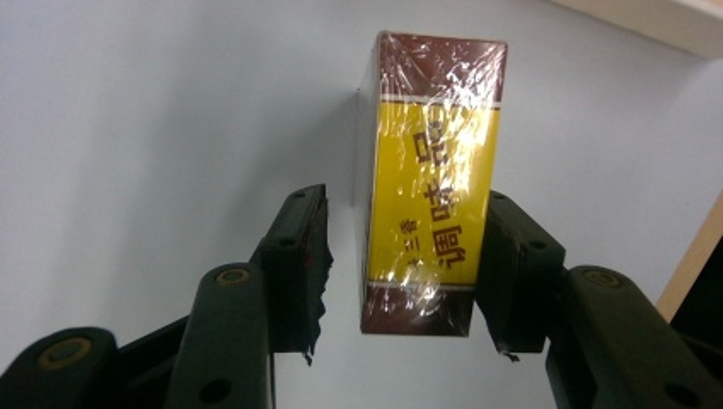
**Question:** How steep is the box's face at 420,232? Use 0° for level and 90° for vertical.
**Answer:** 5 degrees.

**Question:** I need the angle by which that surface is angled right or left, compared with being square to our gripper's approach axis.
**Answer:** 3 degrees right.

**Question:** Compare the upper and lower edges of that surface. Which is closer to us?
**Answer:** Upper.

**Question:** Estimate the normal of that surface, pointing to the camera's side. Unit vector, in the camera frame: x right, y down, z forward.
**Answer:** x=0.06, y=0.14, z=-0.99

